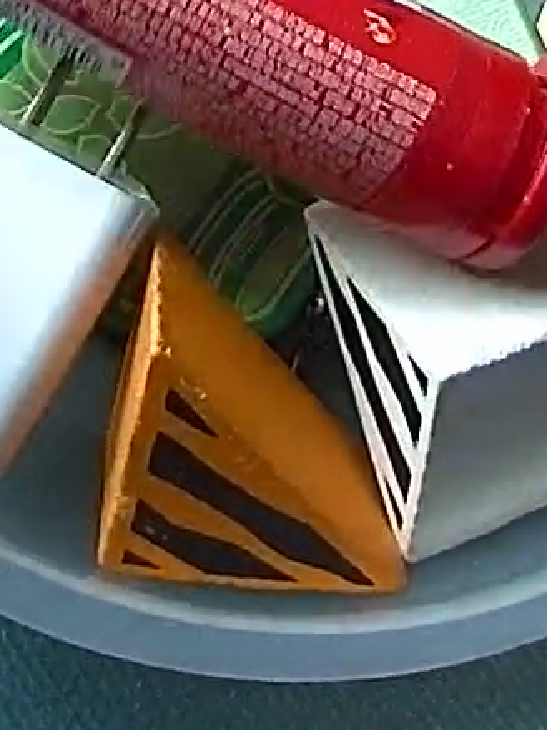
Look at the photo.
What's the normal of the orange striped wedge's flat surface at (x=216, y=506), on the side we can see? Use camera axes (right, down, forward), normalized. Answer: x=0.10, y=0.60, z=-0.79
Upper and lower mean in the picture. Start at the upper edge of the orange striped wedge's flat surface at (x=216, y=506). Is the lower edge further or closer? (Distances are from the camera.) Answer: Further.
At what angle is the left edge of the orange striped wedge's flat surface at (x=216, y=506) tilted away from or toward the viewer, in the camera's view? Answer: 4° toward the viewer.
